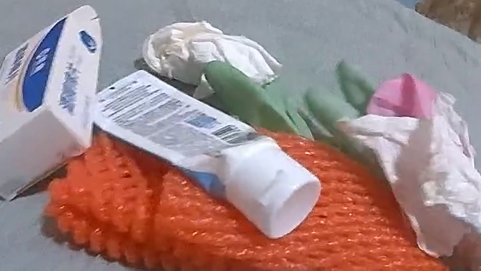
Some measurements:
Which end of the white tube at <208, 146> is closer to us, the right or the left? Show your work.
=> Ends: right <310, 212>; left <105, 84>
Axis, left to right (right, down, forward): (0.61, 0.34, -0.71)
Result: Right
